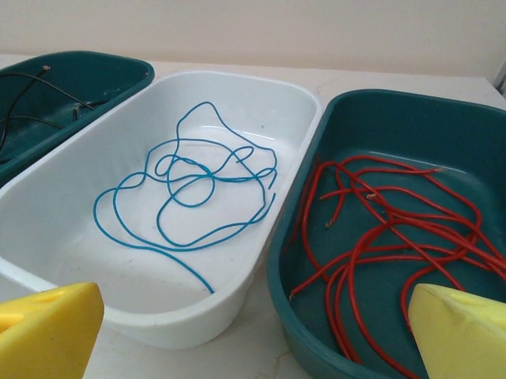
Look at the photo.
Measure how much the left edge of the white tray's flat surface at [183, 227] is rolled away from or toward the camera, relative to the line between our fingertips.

1 deg toward.

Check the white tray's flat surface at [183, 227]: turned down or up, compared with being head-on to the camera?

Up.

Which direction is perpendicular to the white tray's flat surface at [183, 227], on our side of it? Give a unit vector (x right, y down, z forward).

[0.01, -0.71, -0.70]

